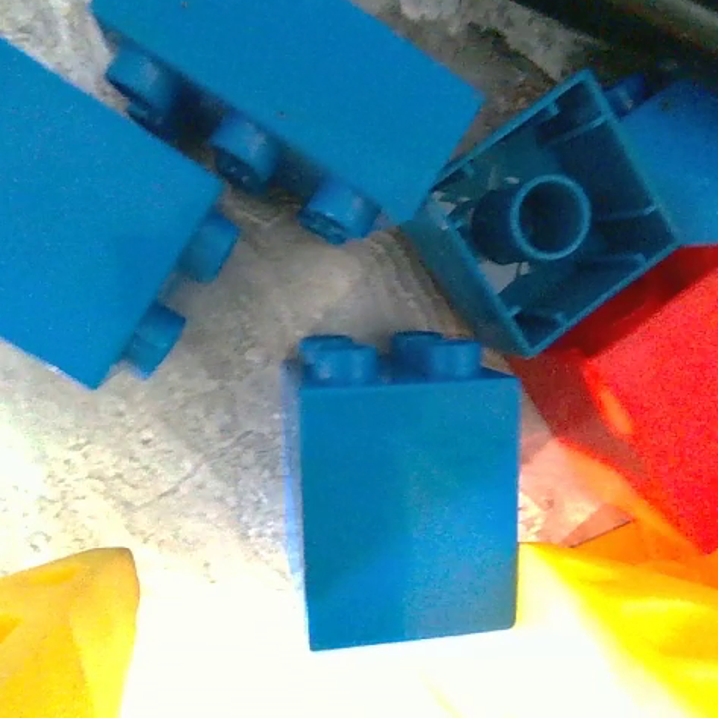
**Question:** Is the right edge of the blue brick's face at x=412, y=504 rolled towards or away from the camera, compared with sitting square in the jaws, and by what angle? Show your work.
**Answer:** Normal (right, down, forward): (0.17, 0.10, -0.98)
Line between the fingertips: (1.00, 0.00, 0.07)
Result: Away by 6 deg.

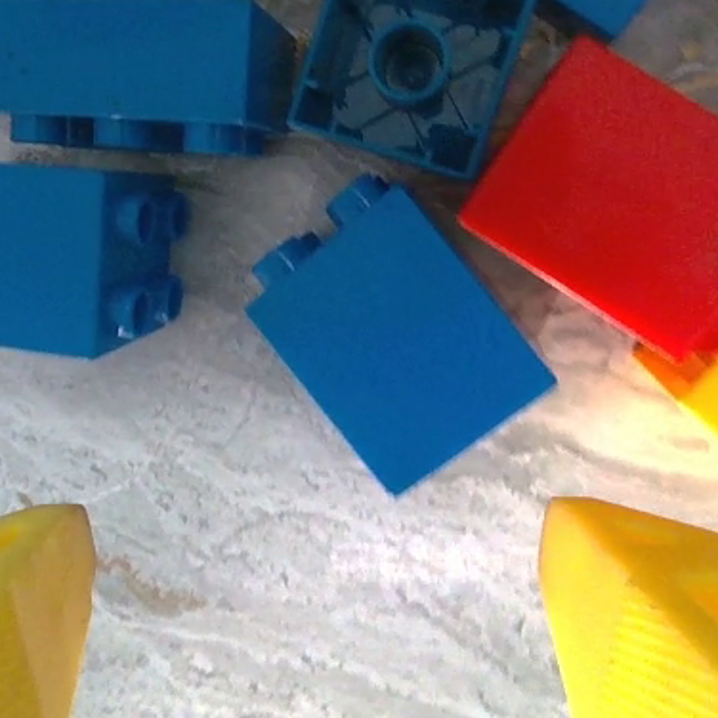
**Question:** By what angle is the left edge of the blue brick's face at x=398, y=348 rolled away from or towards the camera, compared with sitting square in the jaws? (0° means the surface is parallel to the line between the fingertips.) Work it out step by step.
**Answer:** Normal (right, down, forward): (-0.18, 0.23, -0.96)
Line between the fingertips: (1.00, -0.01, 0.06)
Result: Away by 14 deg.

